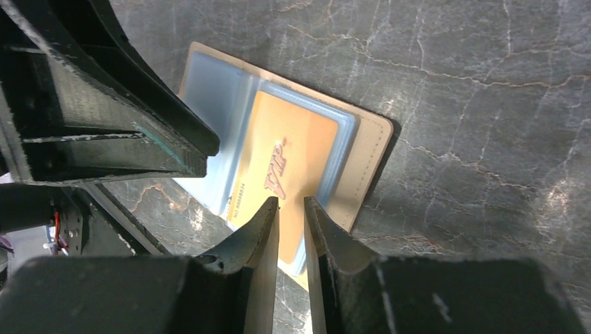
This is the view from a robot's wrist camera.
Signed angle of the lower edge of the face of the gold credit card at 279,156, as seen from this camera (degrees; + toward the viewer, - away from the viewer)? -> -3
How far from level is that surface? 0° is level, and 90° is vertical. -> 3°
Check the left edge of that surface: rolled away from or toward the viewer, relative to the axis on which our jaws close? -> Away
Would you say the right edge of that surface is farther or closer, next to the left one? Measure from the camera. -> Closer
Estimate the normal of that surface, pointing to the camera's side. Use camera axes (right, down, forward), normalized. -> x=-0.62, y=0.07, z=-0.78
